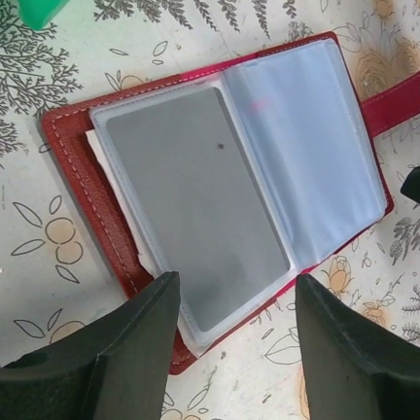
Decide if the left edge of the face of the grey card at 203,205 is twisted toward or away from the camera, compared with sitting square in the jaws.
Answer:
toward the camera
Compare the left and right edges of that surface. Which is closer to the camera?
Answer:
the left edge
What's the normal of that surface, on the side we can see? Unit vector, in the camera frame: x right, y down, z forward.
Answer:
[0.51, -0.11, -0.85]
